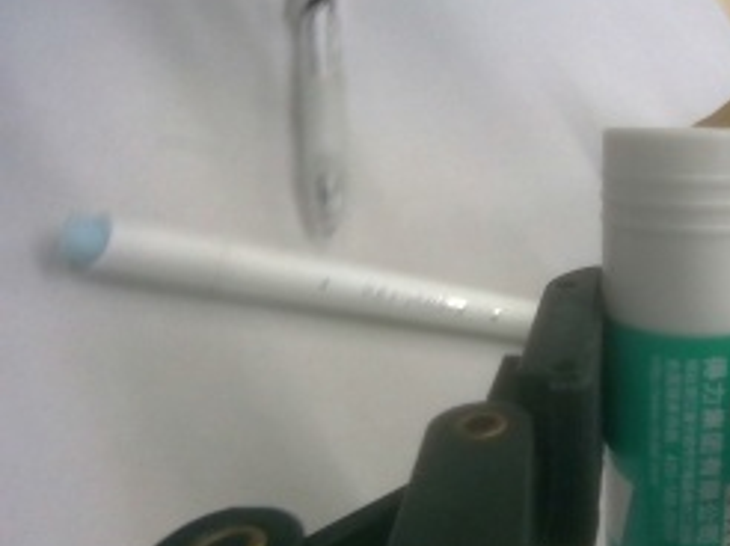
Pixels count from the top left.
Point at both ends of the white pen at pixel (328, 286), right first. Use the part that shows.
(533, 322) and (59, 239)
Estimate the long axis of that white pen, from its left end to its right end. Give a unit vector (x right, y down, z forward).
x=0.95, y=0.19, z=0.25
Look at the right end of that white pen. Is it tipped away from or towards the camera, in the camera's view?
Away.
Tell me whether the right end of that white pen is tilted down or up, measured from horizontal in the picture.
Down.
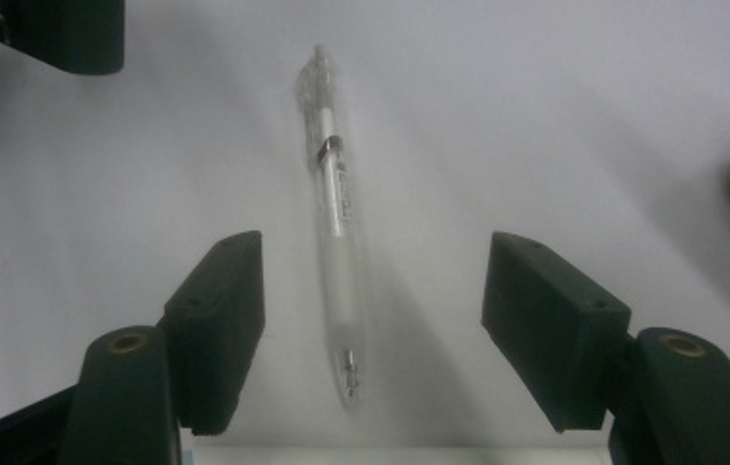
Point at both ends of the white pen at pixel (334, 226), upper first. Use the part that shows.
(312, 47) and (355, 403)
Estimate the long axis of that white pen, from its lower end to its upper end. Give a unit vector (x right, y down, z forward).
x=-0.14, y=-0.93, z=0.35
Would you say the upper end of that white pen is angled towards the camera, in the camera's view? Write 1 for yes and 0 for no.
0
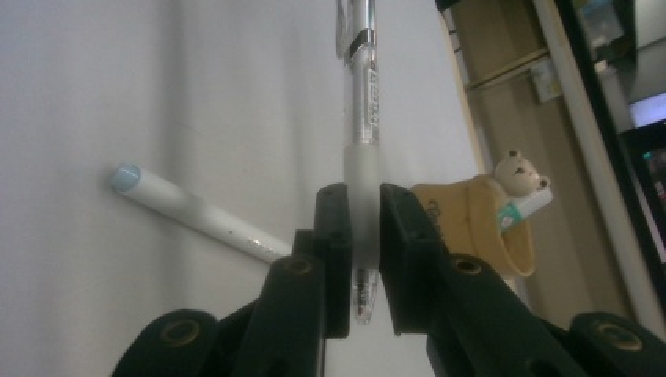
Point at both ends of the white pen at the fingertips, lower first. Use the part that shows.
(365, 322) and (359, 0)
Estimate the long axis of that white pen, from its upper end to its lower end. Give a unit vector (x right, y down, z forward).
x=0.01, y=0.99, z=-0.15
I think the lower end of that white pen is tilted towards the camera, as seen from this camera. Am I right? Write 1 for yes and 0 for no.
1
